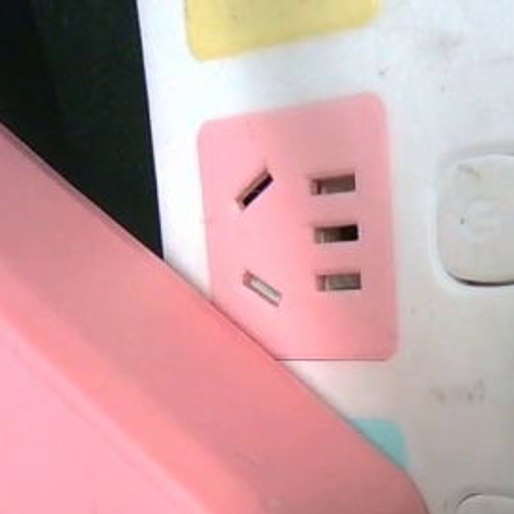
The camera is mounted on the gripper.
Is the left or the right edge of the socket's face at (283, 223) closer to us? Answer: Right.
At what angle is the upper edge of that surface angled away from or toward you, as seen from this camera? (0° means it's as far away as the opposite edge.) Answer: Away by 4°.
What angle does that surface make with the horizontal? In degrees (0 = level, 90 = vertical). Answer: 1°.
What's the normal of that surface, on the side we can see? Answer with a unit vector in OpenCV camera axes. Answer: (-0.73, -0.02, -0.68)
